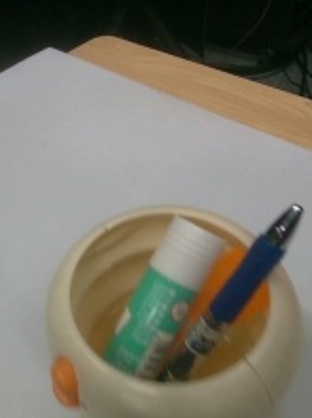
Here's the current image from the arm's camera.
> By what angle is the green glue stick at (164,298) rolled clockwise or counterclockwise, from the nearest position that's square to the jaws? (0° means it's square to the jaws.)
27° clockwise
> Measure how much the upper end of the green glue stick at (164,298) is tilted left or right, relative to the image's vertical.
28° right
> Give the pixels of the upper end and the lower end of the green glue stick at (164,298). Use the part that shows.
(201,227) and (124,373)
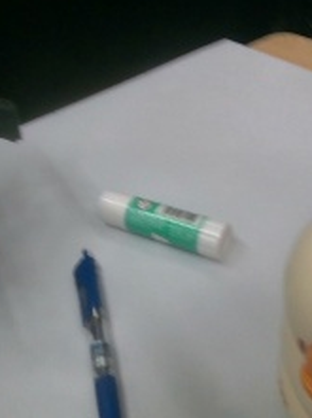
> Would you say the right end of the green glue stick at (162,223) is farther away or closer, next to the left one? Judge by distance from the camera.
closer
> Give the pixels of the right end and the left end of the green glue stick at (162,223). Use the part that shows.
(227,244) and (98,202)
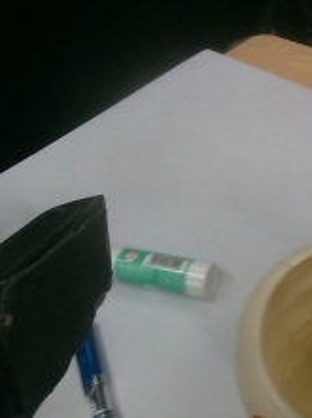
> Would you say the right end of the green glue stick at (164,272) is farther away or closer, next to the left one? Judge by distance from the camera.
closer
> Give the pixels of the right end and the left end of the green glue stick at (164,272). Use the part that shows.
(216,283) and (109,260)
